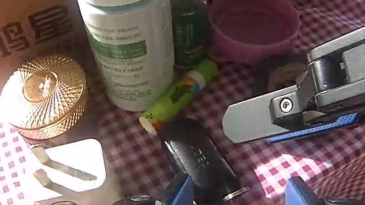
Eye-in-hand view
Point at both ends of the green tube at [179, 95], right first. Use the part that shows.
[215, 63] and [144, 128]
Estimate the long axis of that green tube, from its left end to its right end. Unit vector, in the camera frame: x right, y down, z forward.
(0.67, -0.61, 0.43)
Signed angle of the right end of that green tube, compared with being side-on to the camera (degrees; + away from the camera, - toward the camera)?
26
